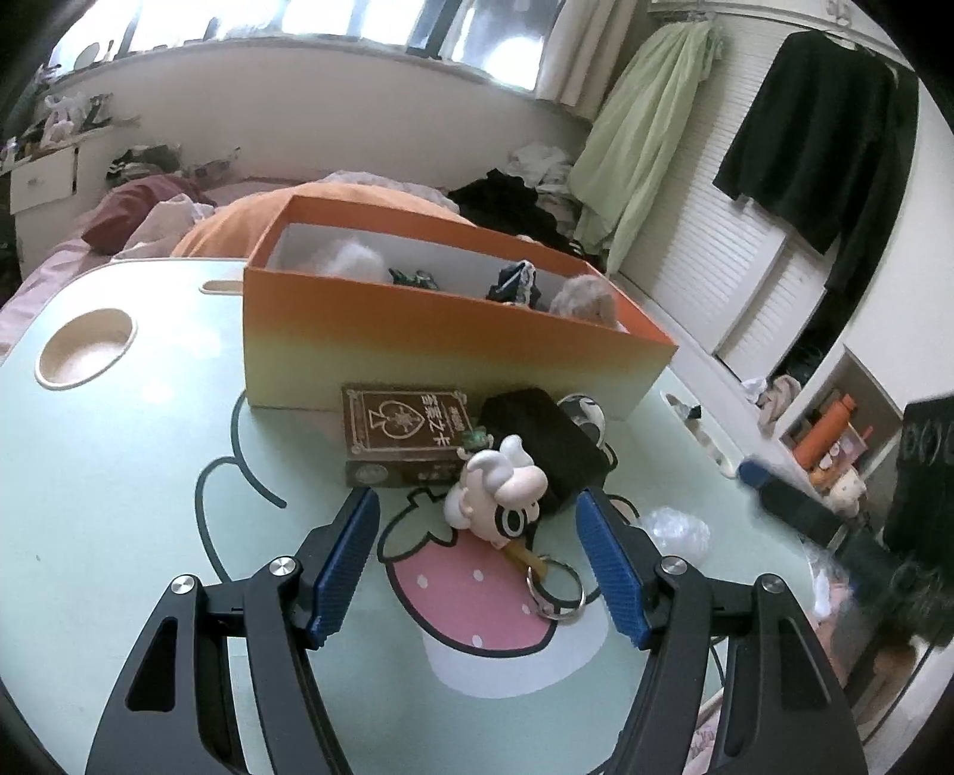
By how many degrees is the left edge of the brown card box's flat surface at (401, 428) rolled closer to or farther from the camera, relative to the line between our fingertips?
18 degrees closer
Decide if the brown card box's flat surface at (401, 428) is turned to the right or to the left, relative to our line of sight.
right
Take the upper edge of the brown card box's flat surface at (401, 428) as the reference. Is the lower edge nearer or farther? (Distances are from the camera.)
nearer
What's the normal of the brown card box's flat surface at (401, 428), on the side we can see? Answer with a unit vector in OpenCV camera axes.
[0.32, -0.72, -0.62]
